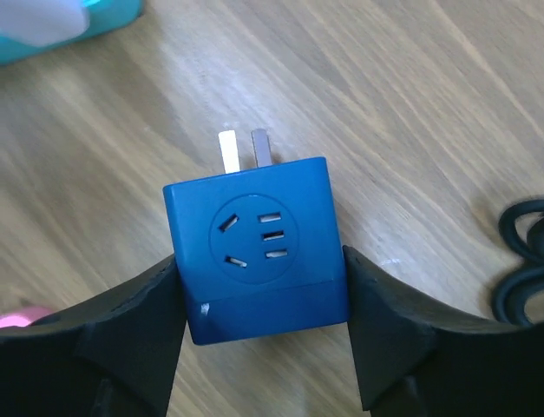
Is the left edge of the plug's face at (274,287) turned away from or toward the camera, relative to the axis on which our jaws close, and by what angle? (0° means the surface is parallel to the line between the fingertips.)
0°
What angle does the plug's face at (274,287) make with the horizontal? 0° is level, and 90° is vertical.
5°
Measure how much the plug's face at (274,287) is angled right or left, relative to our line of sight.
left by 1°
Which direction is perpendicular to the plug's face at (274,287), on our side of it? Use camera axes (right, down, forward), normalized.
[-0.03, 0.02, -1.00]
